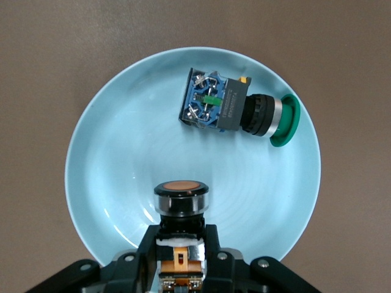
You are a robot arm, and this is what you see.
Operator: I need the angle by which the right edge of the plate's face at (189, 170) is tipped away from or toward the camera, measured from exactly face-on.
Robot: away by 7°
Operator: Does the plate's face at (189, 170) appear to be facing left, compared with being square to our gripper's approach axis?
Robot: no
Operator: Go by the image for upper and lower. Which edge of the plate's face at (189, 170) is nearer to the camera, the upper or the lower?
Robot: upper
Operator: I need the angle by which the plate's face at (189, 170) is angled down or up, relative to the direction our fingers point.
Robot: down by 4°
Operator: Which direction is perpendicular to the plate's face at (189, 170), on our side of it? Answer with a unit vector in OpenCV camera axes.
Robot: x=0.14, y=0.14, z=-0.98
